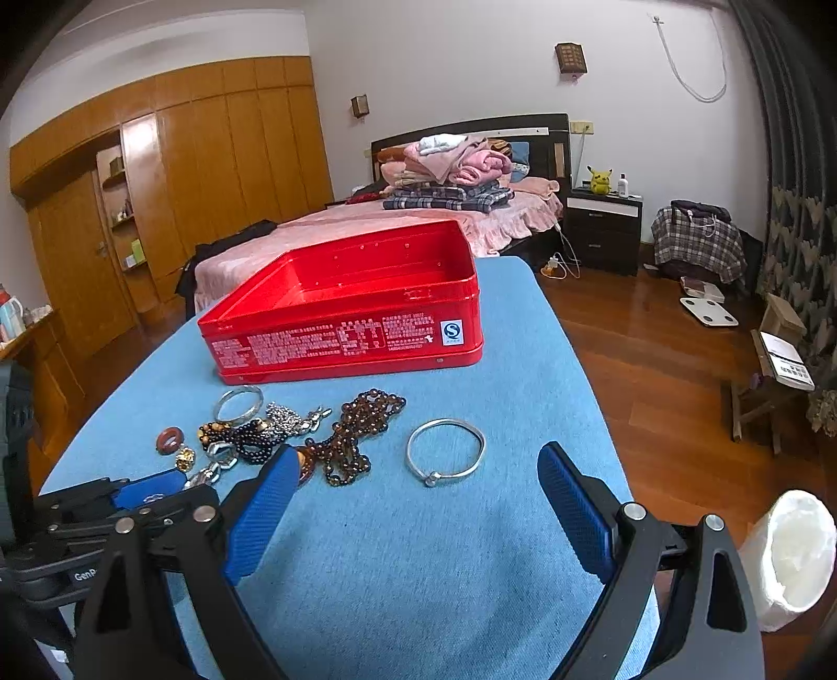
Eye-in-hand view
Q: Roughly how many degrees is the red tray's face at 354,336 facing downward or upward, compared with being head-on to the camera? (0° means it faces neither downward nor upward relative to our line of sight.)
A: 30 degrees downward.
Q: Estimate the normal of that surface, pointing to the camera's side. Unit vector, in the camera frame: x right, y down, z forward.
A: [-0.05, 0.50, -0.87]
